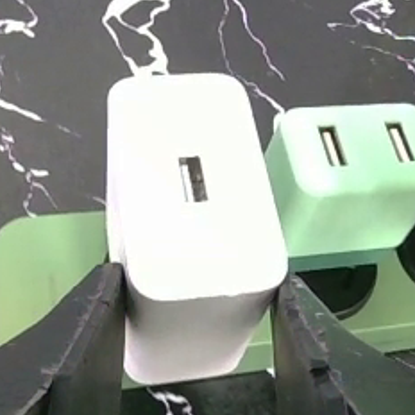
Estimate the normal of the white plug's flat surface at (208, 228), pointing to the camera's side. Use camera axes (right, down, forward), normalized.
[0.11, -0.45, -0.89]

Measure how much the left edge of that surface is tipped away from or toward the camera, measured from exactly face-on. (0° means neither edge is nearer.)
Toward by 7 degrees

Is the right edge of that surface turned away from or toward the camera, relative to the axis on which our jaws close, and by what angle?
Away by 6 degrees

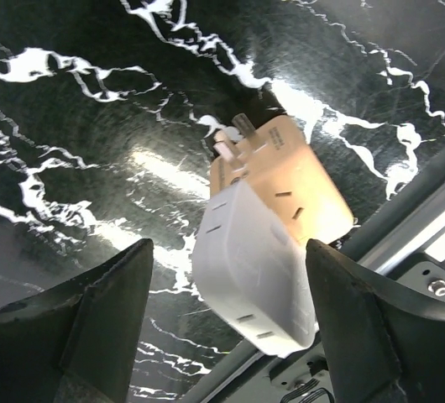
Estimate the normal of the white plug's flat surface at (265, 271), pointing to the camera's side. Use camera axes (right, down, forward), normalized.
[0.73, -0.36, -0.58]

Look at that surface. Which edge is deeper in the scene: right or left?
Right

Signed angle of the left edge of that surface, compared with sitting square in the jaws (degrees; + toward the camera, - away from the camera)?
49

